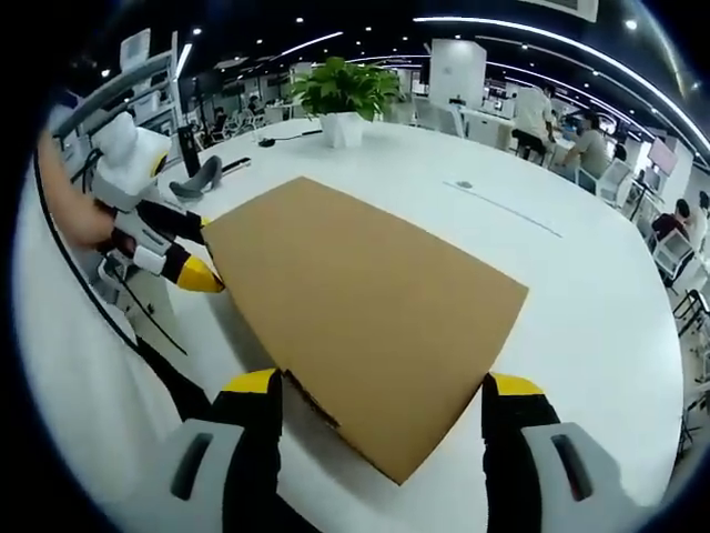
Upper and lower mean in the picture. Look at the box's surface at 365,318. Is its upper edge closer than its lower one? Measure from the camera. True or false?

false

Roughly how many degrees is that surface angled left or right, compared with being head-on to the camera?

left by 2°

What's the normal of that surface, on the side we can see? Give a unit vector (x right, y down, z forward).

[-0.06, -0.71, -0.70]

